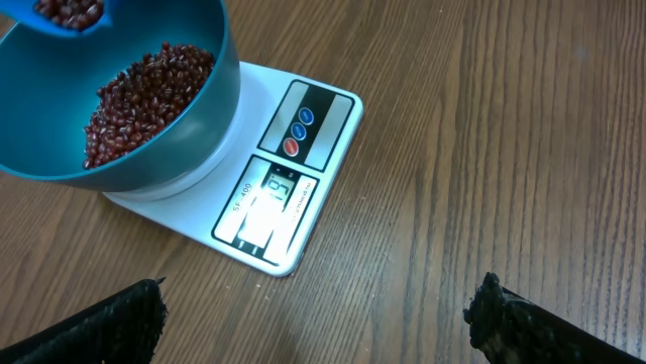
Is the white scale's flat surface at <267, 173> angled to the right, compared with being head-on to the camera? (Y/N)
N
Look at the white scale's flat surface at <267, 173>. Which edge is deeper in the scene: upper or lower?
the upper edge
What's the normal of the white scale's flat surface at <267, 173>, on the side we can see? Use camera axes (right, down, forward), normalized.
(-0.10, -0.35, -0.93)
